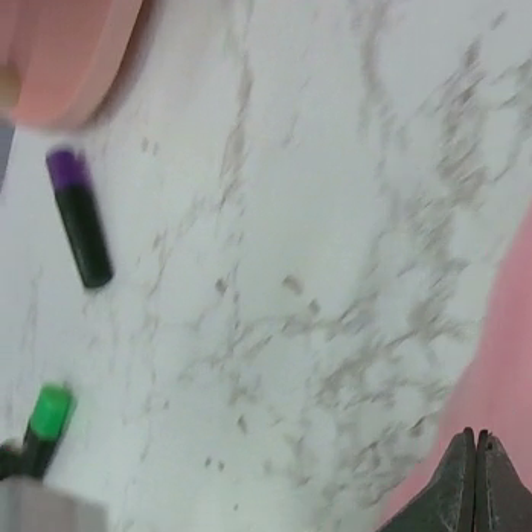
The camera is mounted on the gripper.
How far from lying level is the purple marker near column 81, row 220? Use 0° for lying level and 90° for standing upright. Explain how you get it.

Ends: upper column 61, row 148; lower column 99, row 288
Axis, lower to upper (right, down, forward): x=-0.25, y=-0.89, z=0.38
Up: x=-0.76, y=-0.10, z=-0.64
Result: 2°

